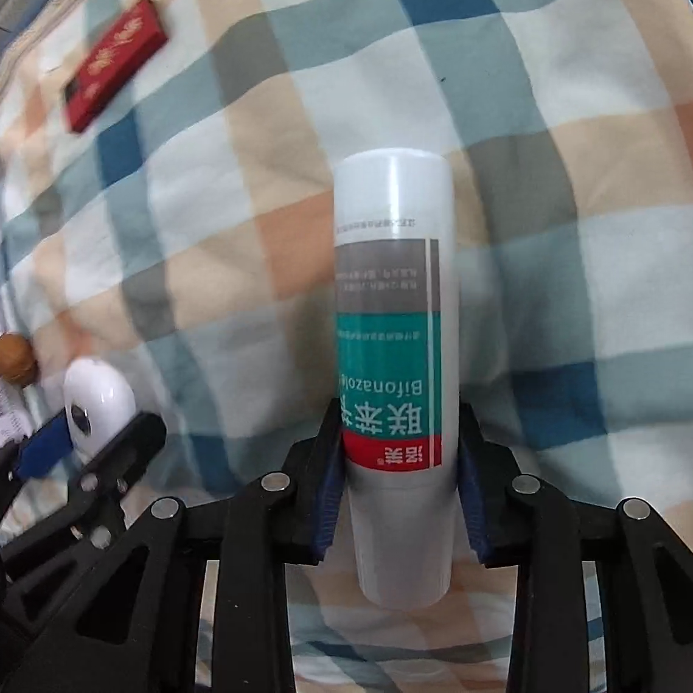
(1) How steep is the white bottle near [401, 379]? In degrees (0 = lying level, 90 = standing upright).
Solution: 8 deg
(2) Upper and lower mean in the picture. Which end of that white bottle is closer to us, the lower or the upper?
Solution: Upper
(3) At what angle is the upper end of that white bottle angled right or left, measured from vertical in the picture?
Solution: Left by 2 deg
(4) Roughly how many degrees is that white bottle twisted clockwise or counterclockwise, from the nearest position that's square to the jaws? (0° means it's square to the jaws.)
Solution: Counterclockwise by 2 deg
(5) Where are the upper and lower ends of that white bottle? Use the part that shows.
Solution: [394, 148] and [408, 608]
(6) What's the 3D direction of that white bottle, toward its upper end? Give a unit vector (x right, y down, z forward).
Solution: x=-0.05, y=-0.98, z=-0.17
